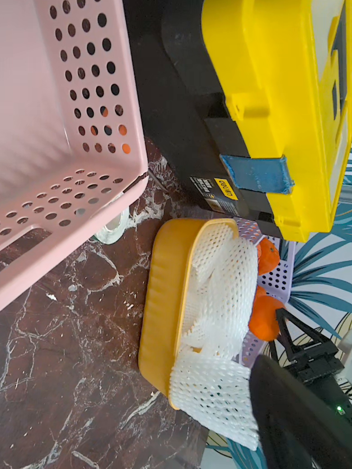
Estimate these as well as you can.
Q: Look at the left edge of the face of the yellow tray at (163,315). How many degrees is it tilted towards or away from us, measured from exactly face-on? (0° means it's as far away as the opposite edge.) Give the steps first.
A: Normal (right, down, forward): x=-0.64, y=0.02, z=-0.76
Result: Away from us by 44 deg.
